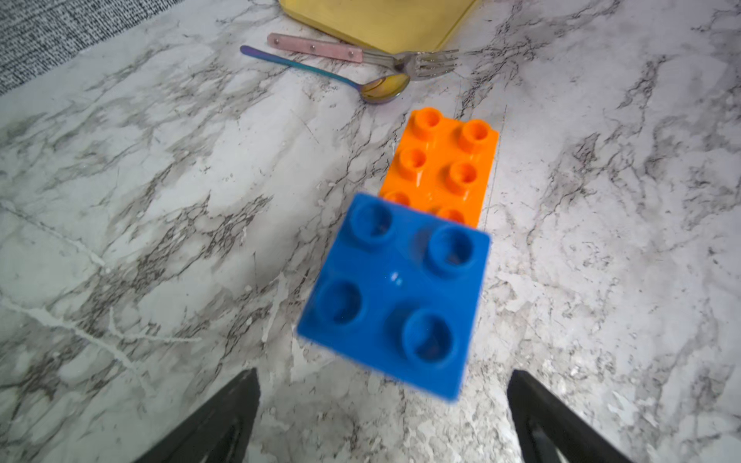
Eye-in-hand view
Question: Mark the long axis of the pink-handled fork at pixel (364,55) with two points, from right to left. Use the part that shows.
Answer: (454,71) and (267,38)

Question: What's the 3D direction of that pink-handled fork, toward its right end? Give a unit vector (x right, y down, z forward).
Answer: x=0.98, y=0.19, z=-0.07

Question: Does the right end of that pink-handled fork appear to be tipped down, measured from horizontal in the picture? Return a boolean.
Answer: true

